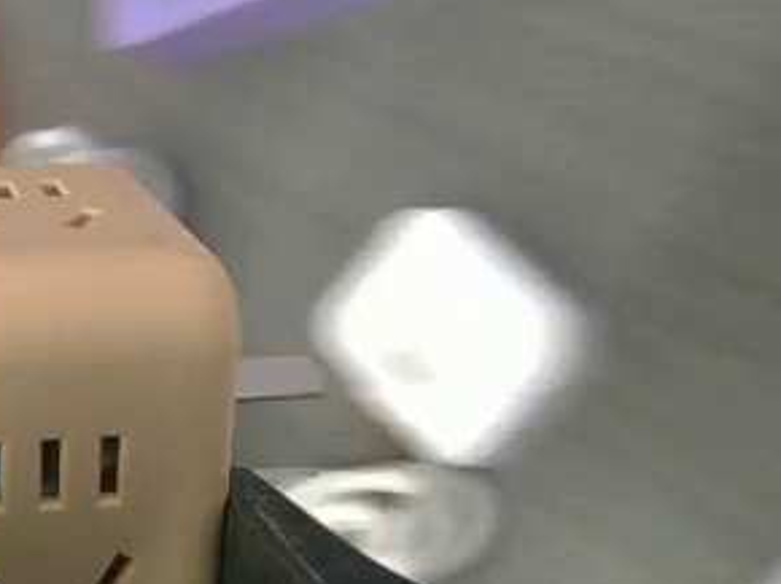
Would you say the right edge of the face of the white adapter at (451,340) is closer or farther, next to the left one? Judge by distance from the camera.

Closer.

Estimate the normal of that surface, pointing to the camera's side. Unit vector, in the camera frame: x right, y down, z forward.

x=-0.56, y=-0.14, z=-0.82

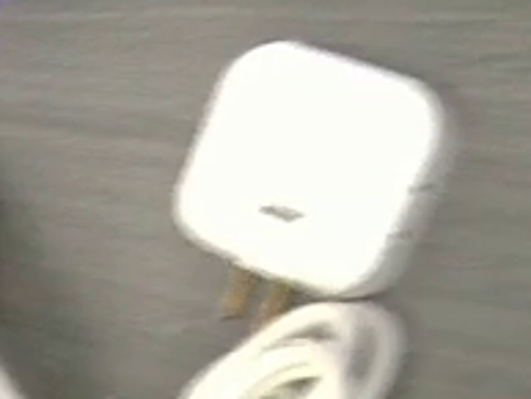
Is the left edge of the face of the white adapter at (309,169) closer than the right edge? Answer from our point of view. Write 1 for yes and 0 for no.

0

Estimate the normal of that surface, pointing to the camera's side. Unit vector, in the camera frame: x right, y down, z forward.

x=-0.48, y=-0.16, z=-0.86

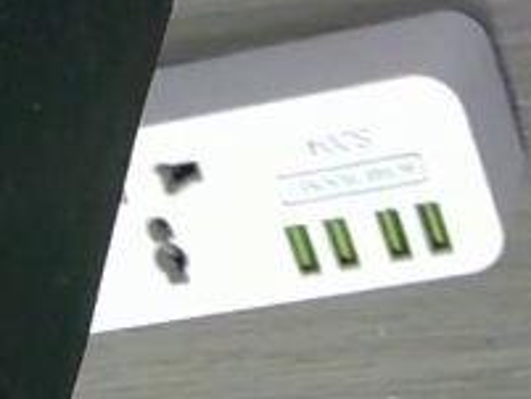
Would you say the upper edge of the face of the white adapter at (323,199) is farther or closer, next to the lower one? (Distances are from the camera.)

Closer.

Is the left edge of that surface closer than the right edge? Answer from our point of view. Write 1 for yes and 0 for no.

0

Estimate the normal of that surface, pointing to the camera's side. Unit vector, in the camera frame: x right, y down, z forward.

x=-0.32, y=0.55, z=-0.77

